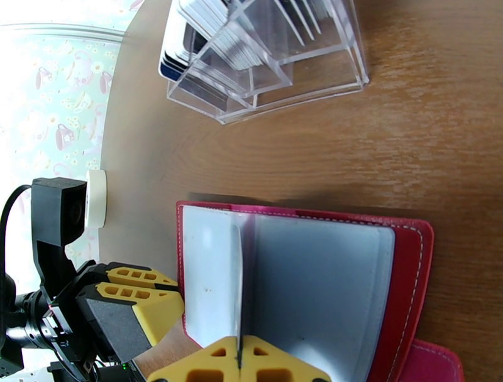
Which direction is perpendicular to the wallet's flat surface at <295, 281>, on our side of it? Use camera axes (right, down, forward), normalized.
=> x=-0.73, y=-0.03, z=-0.68
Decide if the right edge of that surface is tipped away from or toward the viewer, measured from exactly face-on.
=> toward
